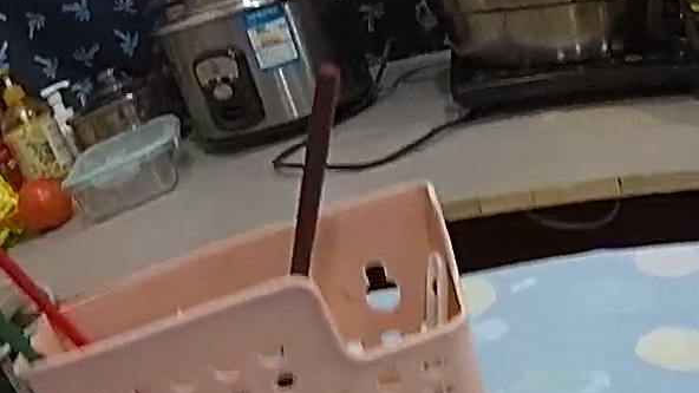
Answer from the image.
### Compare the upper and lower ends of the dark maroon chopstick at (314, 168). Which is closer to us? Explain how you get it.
Ends: upper (331, 63); lower (298, 274)
Axis, lower to upper (right, down, forward): x=0.16, y=-0.90, z=-0.40
Result: upper

